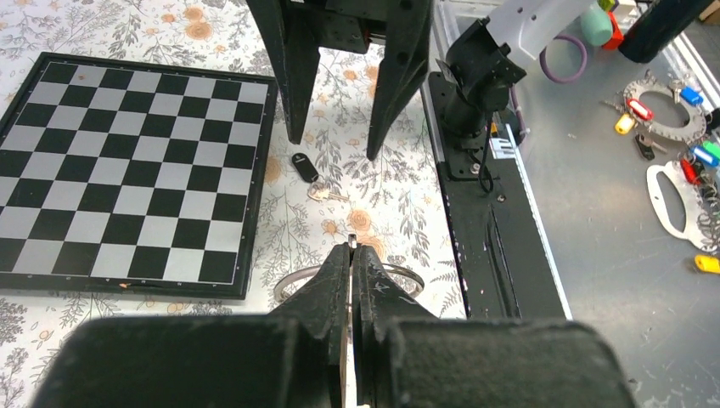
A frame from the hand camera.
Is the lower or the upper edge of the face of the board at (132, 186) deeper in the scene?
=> Upper.
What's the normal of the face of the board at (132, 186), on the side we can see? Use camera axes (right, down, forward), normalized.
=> x=0.13, y=-0.45, z=-0.88
